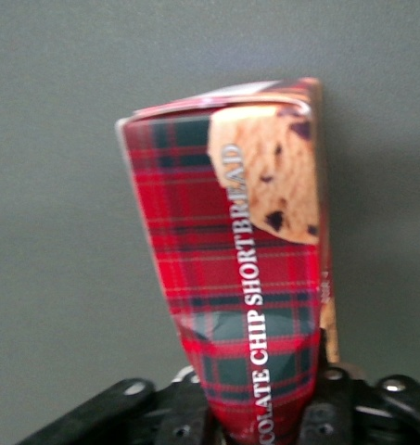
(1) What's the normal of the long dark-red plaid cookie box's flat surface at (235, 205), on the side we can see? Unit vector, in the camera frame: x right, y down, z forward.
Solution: [-0.23, 0.37, -0.90]
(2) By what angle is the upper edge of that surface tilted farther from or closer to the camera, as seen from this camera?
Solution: 20 deg closer to the camera
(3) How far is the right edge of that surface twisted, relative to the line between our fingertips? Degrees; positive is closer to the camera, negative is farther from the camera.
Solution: 1
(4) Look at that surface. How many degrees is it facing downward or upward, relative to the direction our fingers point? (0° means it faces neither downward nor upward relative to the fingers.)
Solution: 13 deg downward
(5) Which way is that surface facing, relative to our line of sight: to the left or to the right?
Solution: To the left
